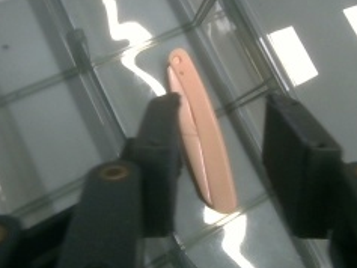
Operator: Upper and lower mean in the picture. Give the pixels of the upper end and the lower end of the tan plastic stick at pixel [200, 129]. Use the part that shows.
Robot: [178, 48] and [223, 214]
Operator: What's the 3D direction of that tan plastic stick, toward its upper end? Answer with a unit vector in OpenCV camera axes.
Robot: x=-0.26, y=-0.96, z=-0.01
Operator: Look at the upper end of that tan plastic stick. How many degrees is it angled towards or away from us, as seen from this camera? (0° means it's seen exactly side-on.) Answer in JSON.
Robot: {"direction": "towards", "degrees": 1}
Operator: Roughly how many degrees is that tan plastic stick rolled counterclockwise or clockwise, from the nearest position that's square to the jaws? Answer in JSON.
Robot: {"direction": "CCW", "degrees": 17}
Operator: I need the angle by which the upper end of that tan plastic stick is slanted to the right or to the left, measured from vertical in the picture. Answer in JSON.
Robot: {"direction": "left", "degrees": 15}
